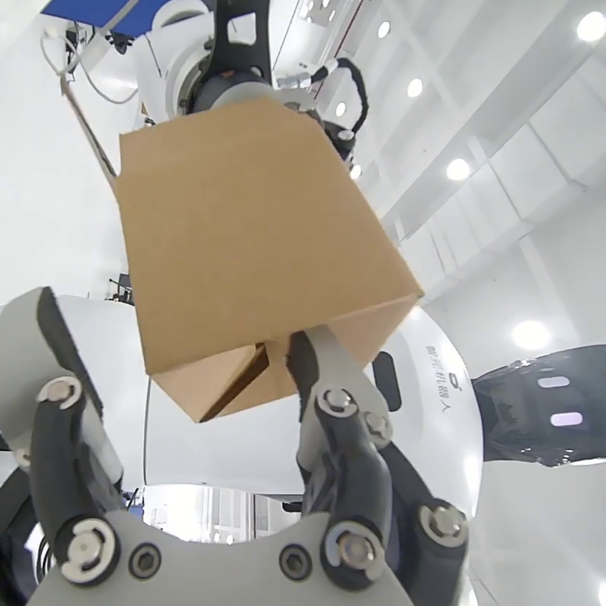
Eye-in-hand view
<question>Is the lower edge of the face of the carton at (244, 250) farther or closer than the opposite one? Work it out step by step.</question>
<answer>Normal (right, down, forward): [0.10, -0.43, -0.90]
Result: Closer</answer>
